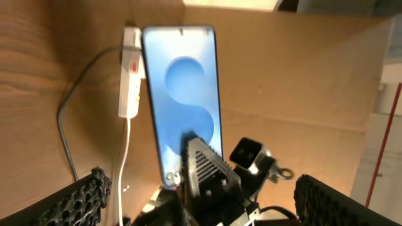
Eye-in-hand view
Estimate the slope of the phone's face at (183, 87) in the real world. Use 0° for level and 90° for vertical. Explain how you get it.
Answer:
Normal (right, down, forward): [0.50, 0.20, -0.84]
Up: [0.98, 0.15, -0.15]
Result: 50 degrees
